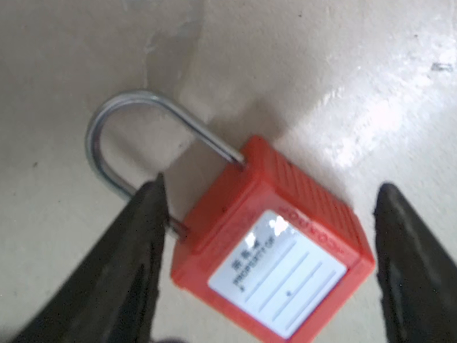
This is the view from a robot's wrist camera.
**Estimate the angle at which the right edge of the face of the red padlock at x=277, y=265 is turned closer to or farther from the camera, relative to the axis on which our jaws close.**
farther by 4°

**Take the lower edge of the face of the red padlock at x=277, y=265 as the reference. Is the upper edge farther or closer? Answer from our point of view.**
closer

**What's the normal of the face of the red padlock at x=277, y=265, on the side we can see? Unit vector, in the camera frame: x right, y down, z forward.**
x=-0.01, y=0.54, z=-0.84

